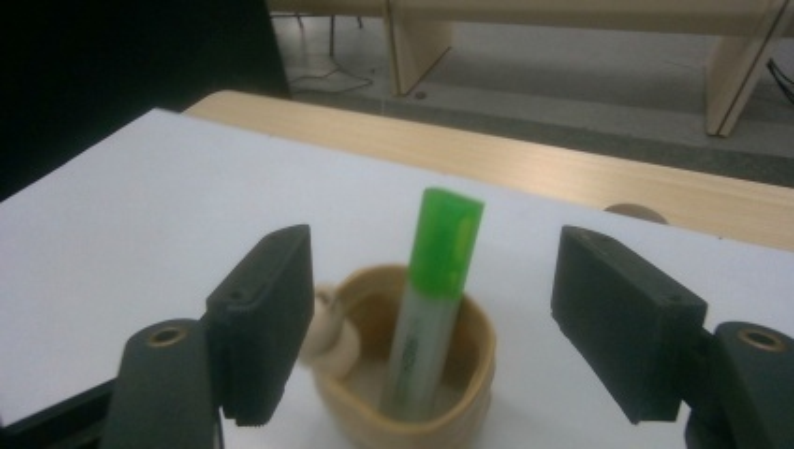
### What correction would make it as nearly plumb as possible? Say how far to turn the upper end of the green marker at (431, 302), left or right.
turn it 20° left

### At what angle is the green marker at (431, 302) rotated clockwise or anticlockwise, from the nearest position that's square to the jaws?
11° clockwise

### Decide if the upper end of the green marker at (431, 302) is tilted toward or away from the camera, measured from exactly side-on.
toward

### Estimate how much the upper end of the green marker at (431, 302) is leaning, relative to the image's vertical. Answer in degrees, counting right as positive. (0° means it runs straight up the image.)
14

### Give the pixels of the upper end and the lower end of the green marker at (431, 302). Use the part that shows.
(458, 193) and (401, 420)

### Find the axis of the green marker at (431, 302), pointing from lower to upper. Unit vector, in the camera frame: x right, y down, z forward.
x=0.20, y=-0.94, z=-0.28

